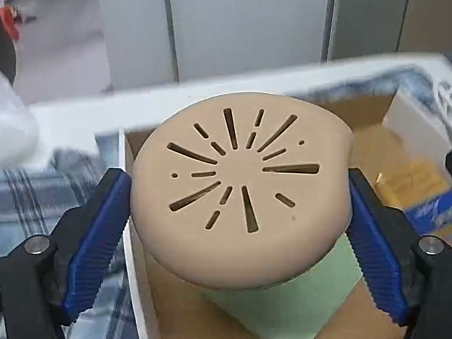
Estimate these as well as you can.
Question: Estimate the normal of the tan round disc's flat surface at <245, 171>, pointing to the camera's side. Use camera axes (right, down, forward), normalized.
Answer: [-0.11, -0.63, -0.77]

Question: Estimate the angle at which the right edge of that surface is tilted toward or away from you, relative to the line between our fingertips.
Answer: 6 deg toward

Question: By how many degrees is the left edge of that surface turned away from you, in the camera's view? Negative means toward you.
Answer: 5

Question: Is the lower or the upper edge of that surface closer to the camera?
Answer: lower

